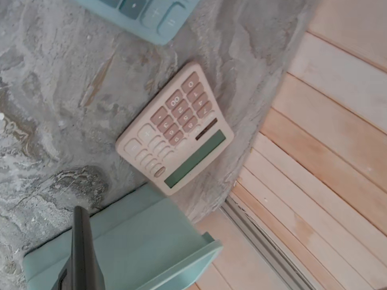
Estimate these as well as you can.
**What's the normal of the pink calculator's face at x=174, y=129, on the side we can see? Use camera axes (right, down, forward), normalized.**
x=0.59, y=0.59, z=-0.55

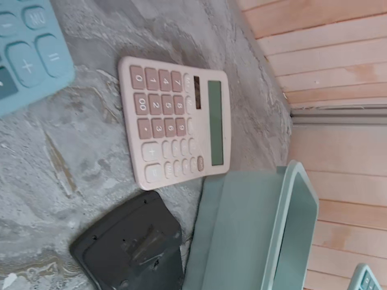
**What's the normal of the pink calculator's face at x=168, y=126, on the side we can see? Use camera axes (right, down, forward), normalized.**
x=0.70, y=0.03, z=-0.71

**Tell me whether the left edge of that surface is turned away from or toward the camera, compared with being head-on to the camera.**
Toward the camera

